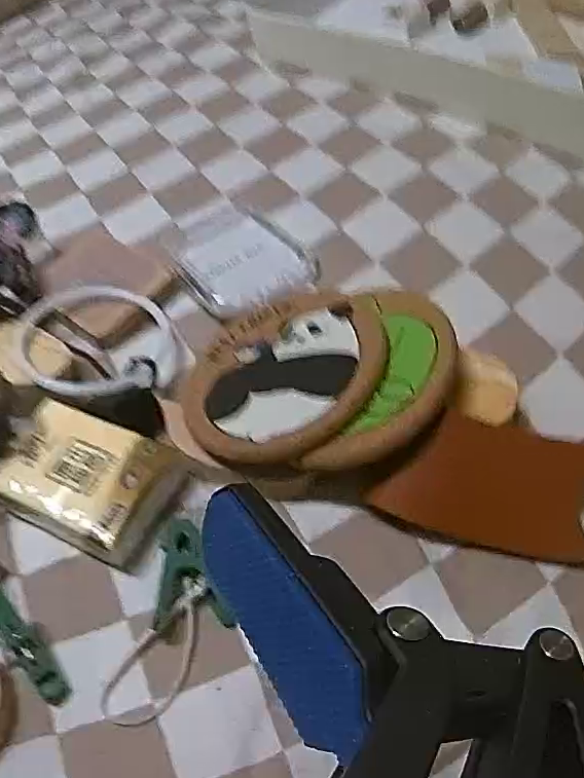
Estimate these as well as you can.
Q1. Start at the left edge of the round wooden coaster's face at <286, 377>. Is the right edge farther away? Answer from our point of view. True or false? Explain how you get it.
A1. Normal (right, down, forward): x=-0.33, y=-0.68, z=-0.66
Result: false

